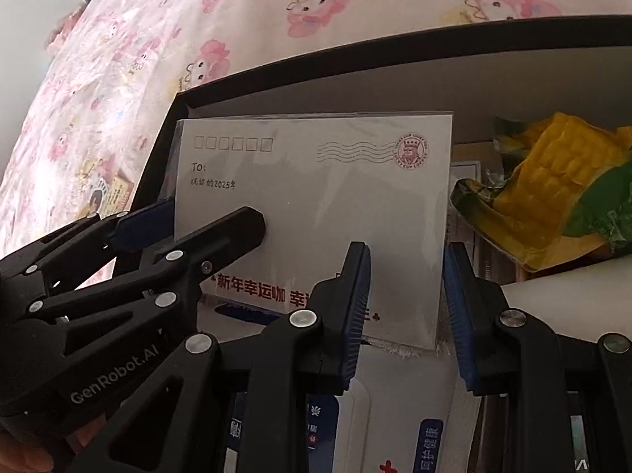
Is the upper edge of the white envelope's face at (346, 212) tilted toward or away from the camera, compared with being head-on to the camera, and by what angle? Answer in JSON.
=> {"direction": "away", "degrees": 5}
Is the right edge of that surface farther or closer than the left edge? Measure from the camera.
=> closer
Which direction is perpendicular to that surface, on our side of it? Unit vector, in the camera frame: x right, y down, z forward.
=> [-0.50, -0.01, -0.87]
